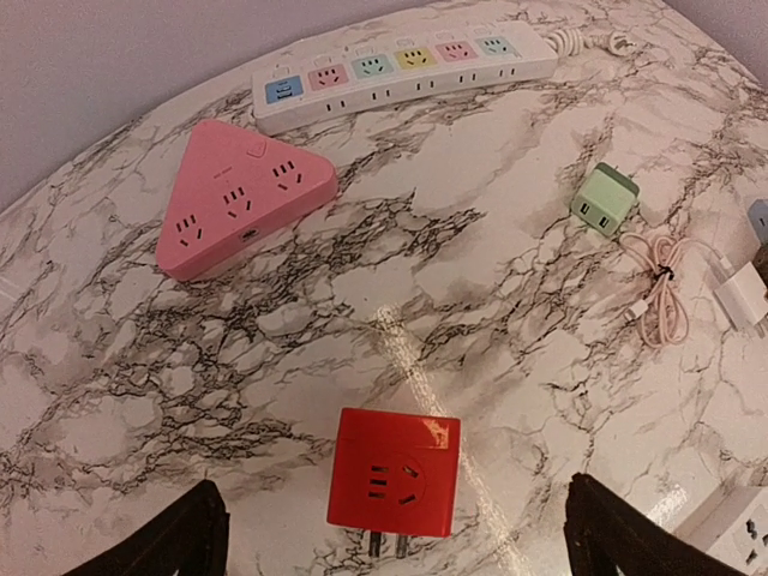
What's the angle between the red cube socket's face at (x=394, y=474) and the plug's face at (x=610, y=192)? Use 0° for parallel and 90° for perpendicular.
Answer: 3 degrees
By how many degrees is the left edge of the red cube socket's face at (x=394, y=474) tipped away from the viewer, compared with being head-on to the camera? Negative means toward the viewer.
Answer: 4
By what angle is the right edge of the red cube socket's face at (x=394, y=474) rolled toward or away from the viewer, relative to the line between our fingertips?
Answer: toward by 4 degrees
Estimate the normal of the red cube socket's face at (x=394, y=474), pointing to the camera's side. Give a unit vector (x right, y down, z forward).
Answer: [-0.10, -0.41, -0.91]
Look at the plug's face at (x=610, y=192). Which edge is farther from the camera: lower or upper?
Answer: upper
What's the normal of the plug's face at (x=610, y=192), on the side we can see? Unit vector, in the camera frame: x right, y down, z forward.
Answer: [-0.12, -0.36, -0.93]
